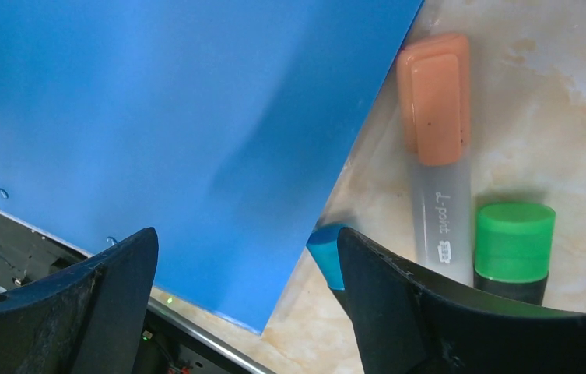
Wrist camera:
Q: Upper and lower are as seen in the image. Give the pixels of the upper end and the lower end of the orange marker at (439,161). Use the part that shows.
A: (434,36) and (443,282)
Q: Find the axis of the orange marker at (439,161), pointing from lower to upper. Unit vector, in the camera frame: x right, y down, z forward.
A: (-0.24, -0.83, -0.50)
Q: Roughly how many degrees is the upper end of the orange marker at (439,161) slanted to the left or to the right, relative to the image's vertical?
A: left by 2°
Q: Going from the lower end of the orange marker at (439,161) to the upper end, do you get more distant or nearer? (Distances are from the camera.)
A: nearer
